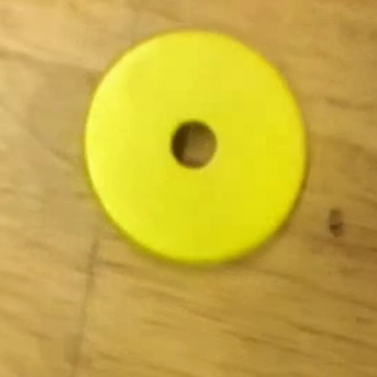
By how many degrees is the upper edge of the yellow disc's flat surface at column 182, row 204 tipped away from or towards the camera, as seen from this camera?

1° away from the camera.

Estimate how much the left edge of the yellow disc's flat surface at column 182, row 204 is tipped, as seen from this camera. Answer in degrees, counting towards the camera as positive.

2

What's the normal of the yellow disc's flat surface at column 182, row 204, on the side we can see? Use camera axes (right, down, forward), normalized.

x=0.03, y=-0.02, z=-1.00

